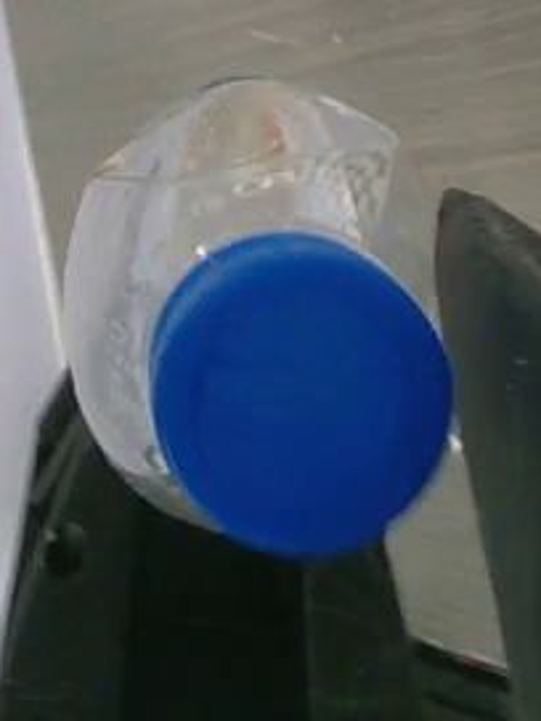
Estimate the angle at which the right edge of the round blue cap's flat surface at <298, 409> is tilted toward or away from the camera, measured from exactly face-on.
3 degrees away
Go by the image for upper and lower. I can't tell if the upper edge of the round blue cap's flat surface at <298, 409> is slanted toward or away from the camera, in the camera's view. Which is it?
toward
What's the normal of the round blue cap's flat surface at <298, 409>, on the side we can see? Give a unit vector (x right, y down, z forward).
x=0.02, y=0.27, z=-0.96
